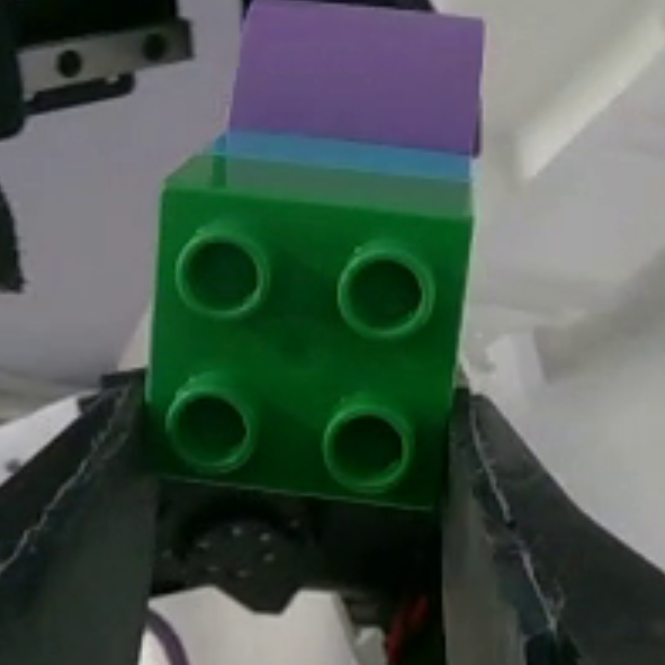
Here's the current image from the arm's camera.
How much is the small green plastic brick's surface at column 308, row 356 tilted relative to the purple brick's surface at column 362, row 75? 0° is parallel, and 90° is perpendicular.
46°

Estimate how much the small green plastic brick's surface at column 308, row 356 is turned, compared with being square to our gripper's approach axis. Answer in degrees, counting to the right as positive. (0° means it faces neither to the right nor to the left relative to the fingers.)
-2

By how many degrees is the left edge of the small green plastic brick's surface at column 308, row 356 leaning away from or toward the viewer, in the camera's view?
4° away from the viewer

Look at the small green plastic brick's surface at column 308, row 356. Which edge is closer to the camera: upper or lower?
the upper edge

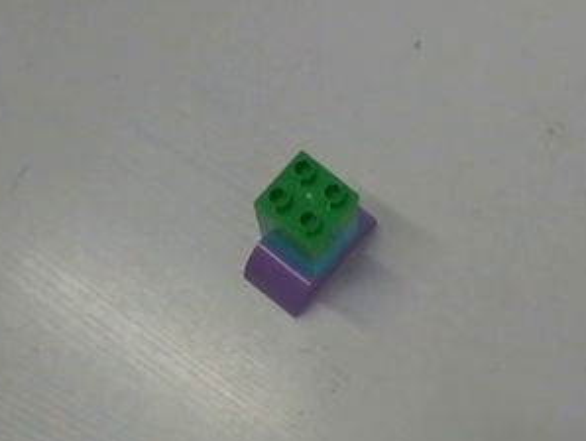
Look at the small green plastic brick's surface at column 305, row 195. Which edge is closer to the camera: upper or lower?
the lower edge

